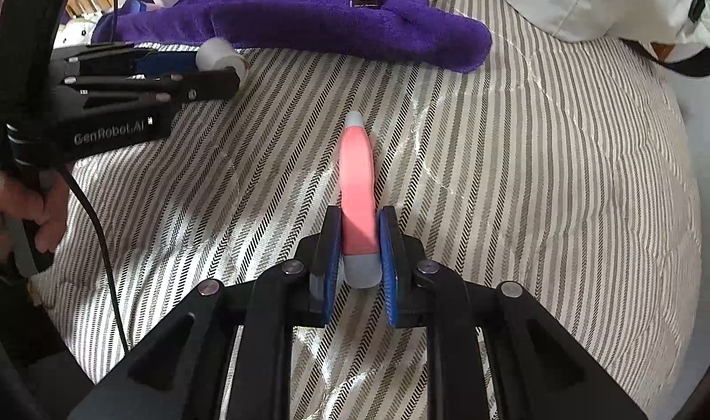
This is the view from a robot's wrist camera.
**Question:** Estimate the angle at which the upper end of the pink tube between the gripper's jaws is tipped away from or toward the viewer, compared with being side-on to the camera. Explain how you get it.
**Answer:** Ends: upper <353, 111>; lower <363, 288>
Axis, lower to upper (right, down, forward): [-0.05, -0.98, 0.20]
Result: 15 deg away

